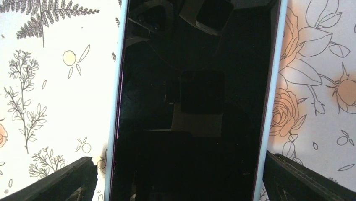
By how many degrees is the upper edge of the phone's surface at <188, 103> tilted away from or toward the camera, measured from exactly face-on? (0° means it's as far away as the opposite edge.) toward the camera by 2°
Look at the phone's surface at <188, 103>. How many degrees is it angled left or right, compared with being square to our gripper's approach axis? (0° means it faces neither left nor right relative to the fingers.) left by 3°
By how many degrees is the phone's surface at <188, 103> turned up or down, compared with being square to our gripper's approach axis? up by 23°
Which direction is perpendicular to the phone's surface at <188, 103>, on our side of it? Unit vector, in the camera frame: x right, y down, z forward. x=-0.09, y=0.03, z=-1.00
